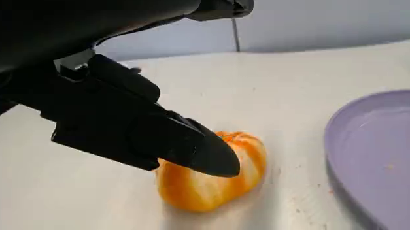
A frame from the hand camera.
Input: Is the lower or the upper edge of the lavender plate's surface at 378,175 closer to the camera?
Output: Lower.
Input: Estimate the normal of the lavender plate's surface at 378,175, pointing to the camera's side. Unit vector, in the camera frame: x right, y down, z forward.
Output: (-0.21, -0.78, -0.59)
